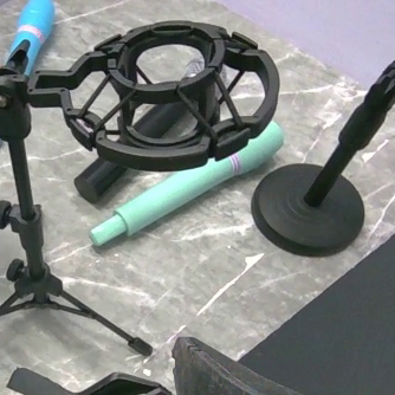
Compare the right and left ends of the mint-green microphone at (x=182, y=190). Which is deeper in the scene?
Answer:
Right
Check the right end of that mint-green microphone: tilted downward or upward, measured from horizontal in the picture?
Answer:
Up
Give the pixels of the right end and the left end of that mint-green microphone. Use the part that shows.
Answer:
(x=286, y=138) and (x=89, y=237)
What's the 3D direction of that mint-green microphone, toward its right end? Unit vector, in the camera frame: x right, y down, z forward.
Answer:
[0.80, -0.40, 0.44]
